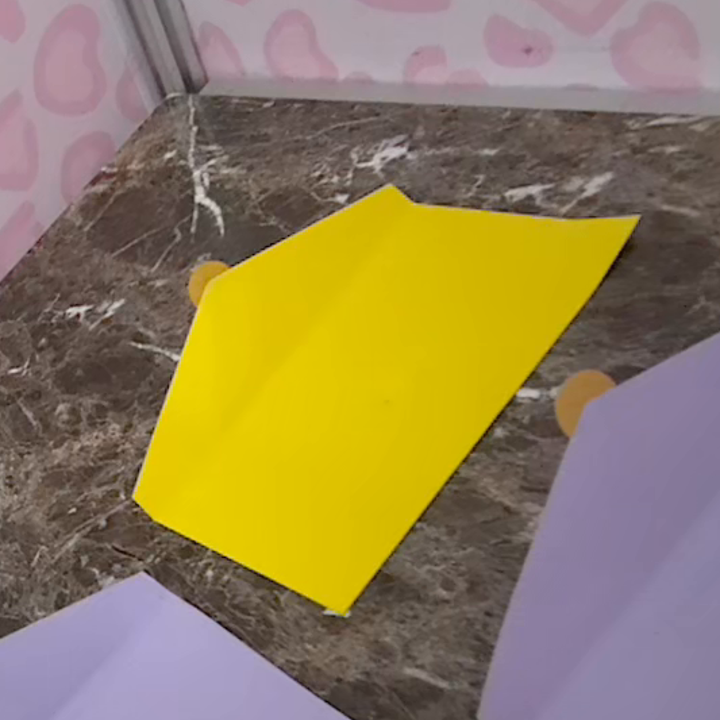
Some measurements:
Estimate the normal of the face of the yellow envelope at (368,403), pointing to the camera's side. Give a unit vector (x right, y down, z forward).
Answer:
(-0.21, -0.67, -0.71)
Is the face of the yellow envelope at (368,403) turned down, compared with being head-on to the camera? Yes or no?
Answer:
no
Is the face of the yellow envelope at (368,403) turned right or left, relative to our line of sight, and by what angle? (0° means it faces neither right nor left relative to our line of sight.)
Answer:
15 degrees left
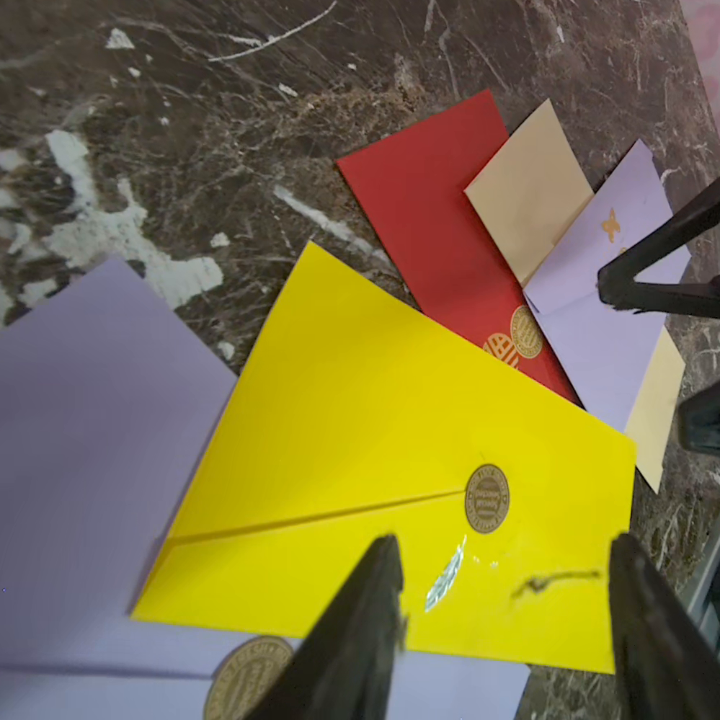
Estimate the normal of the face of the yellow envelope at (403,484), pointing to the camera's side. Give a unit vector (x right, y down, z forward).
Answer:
(0.47, -0.08, -0.88)
